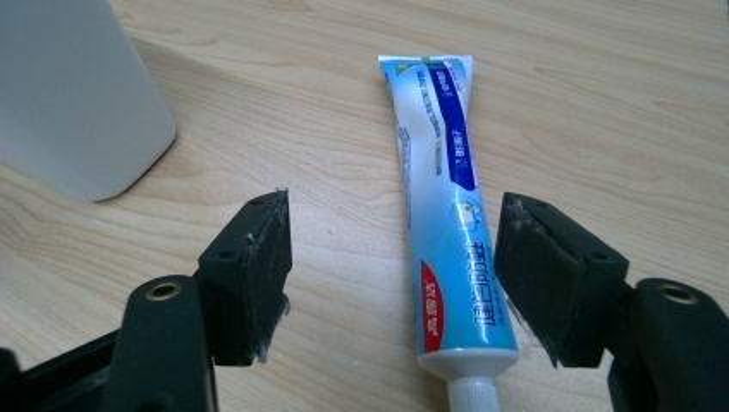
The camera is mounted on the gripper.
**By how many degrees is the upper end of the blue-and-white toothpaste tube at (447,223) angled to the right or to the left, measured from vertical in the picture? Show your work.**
Ends: upper (424,48); lower (471,410)
Result: 7° left.

